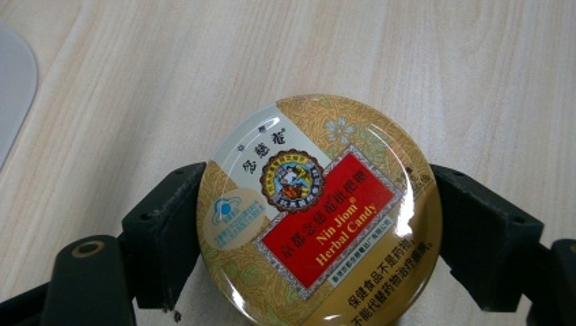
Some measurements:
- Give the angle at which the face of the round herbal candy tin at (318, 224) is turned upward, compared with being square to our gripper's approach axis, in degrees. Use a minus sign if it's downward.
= 29
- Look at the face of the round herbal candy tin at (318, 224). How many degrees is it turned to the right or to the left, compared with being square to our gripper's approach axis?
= 1° right
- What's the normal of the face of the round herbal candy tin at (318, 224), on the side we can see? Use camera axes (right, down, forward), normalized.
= x=0.01, y=-0.20, z=-0.98
